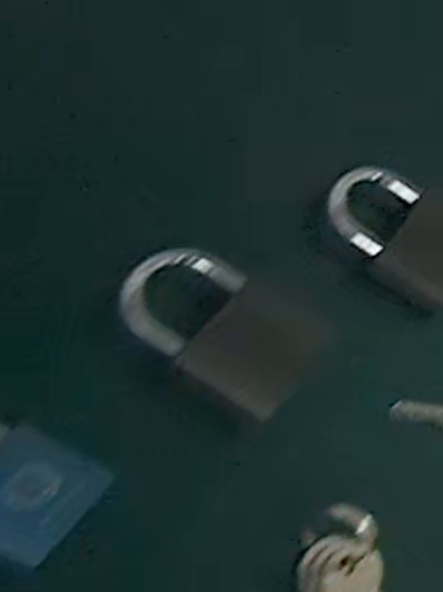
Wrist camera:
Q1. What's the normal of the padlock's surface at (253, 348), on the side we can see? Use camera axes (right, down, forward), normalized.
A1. x=0.39, y=-0.32, z=-0.86

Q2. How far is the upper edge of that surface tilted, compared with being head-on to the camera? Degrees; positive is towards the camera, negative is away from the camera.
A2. -19

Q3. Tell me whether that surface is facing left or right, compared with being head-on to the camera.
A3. Right.

